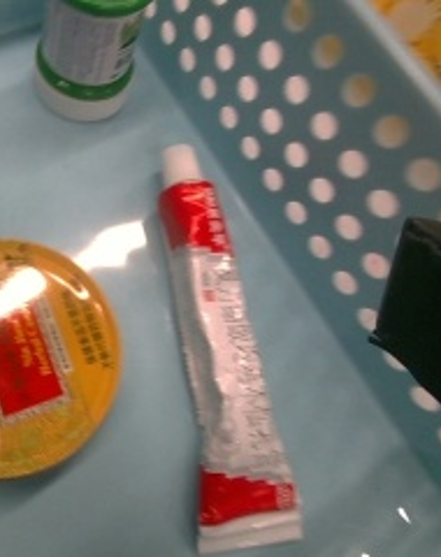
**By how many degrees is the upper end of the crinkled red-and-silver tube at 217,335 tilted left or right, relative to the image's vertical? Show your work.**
Ends: upper 174,145; lower 264,548
Result: 13° left

